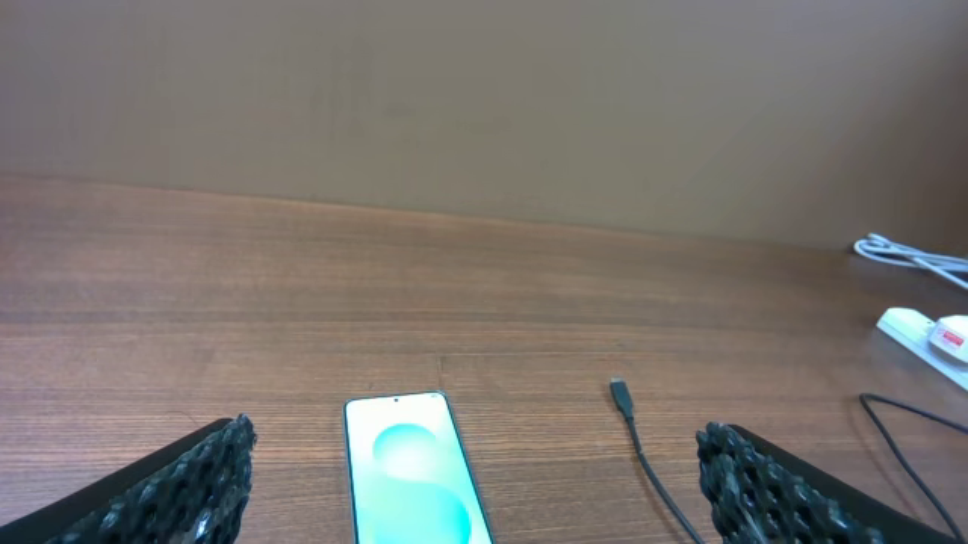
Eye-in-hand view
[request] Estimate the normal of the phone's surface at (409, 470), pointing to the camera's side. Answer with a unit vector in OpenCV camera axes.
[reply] x=0.19, y=-0.85, z=-0.49
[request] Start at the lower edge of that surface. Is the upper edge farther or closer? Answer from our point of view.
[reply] Farther.
